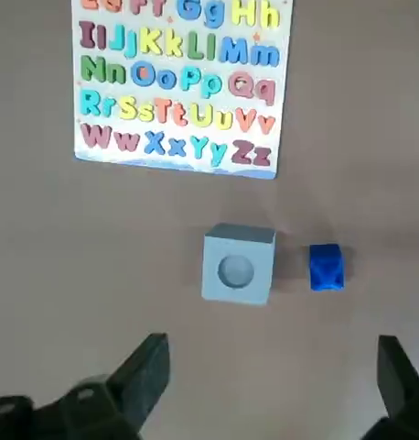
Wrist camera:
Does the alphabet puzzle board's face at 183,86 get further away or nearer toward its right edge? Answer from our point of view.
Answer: Nearer
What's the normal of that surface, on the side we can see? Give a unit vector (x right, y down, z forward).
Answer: [-0.26, 0.20, -0.94]
